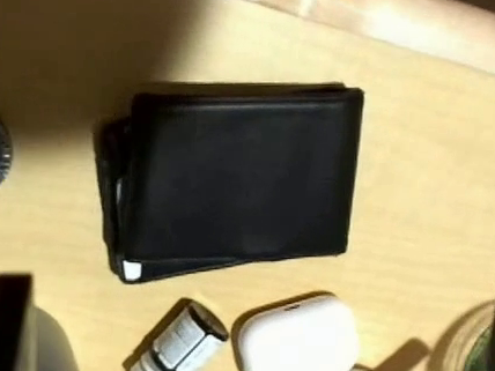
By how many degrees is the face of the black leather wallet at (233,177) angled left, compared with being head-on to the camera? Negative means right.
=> -18
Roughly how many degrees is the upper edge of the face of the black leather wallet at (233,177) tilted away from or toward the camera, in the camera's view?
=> 22 degrees toward the camera
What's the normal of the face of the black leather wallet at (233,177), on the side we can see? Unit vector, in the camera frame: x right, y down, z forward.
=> [0.30, 0.37, -0.88]
